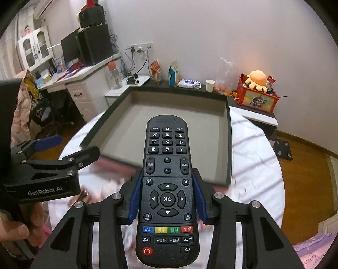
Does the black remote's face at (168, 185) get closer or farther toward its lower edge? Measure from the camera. Closer.
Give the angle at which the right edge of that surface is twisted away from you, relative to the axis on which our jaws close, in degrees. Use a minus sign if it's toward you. 1
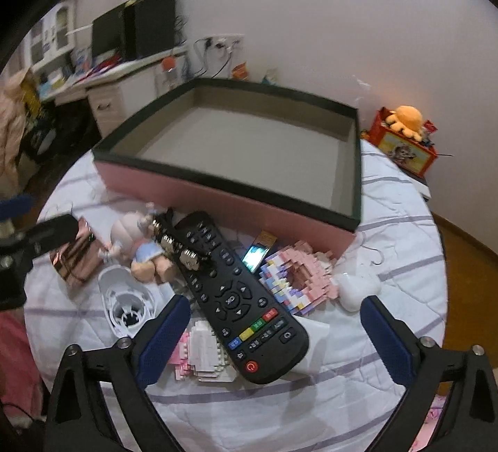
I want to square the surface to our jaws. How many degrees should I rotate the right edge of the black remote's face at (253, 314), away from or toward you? Turn it 14 degrees away from me.
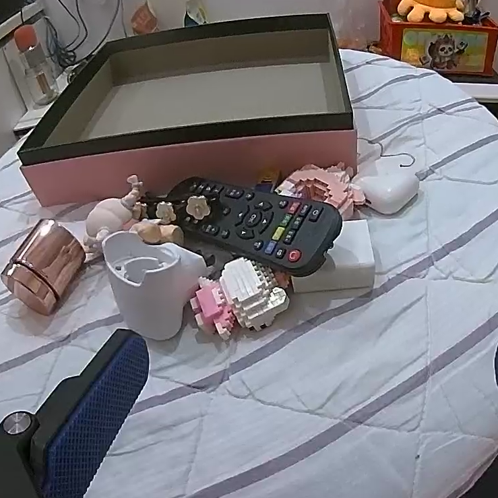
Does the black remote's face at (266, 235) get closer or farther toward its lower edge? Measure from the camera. Closer.
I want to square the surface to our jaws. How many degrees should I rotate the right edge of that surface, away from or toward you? Turn it 23 degrees away from me.
